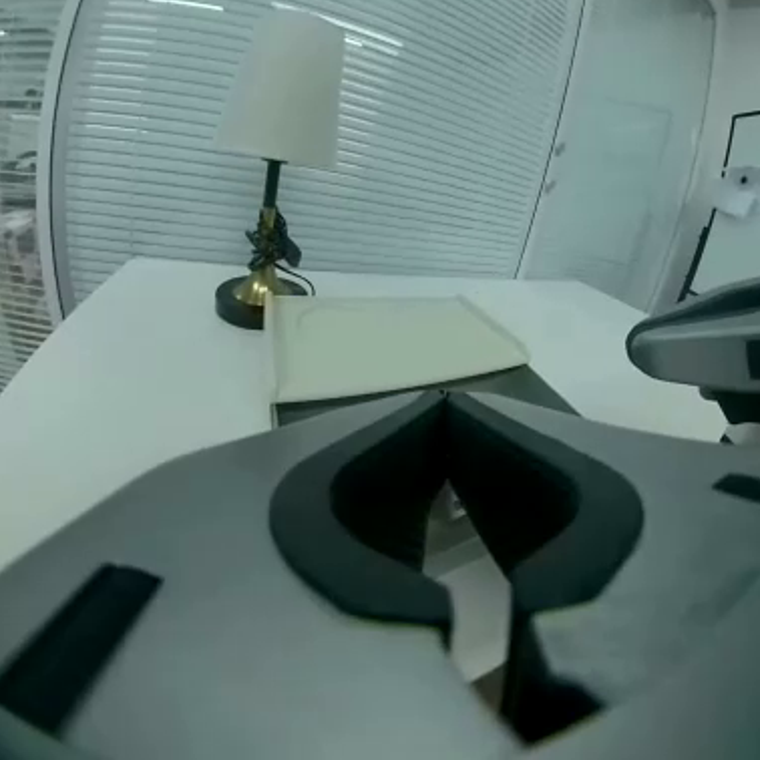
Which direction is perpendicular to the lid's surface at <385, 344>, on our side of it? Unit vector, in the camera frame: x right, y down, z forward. [0.14, -0.73, -0.67]
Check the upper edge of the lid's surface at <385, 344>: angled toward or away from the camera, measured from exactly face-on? away
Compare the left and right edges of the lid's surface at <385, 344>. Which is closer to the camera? left
